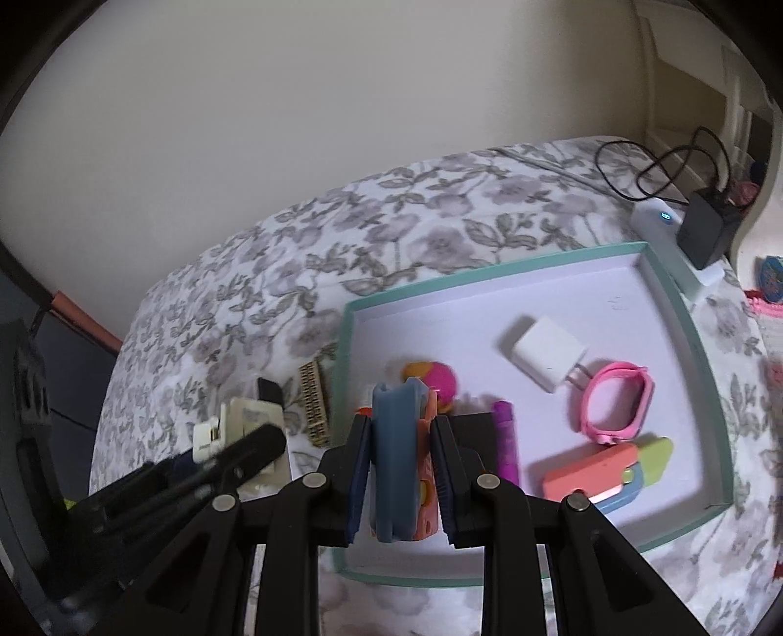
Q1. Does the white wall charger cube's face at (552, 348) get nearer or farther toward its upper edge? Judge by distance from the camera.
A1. farther

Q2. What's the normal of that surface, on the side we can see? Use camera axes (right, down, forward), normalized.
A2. (-0.36, -0.52, -0.78)

